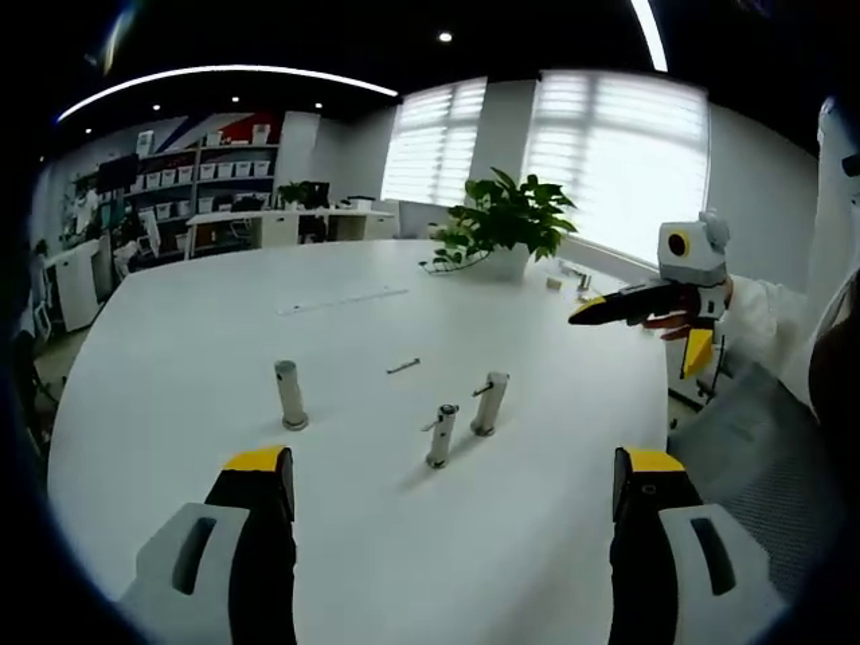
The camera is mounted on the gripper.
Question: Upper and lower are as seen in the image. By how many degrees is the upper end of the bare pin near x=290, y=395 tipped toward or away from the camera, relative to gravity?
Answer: 0°

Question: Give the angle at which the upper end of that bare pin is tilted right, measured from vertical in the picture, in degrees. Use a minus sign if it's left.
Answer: -11

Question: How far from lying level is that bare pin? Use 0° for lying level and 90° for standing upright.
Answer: 90°

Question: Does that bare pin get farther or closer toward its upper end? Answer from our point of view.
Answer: closer

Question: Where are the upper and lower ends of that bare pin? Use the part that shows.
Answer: x=284, y=360 and x=297, y=430

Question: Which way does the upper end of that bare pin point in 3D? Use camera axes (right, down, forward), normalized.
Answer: x=0.14, y=-0.91, z=-0.40

